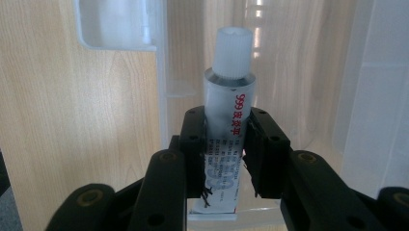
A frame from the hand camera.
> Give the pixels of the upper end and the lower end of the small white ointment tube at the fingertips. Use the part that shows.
232,27 and 219,216
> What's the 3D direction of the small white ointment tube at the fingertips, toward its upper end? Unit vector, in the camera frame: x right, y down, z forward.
(0.03, -0.95, -0.30)
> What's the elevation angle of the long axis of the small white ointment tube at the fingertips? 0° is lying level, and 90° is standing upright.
2°
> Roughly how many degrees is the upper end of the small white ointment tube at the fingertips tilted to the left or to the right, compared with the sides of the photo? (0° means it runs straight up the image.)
4° to the right
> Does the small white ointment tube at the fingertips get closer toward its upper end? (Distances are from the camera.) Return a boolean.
true
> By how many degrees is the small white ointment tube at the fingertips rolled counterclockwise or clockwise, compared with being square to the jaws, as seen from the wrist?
1° clockwise
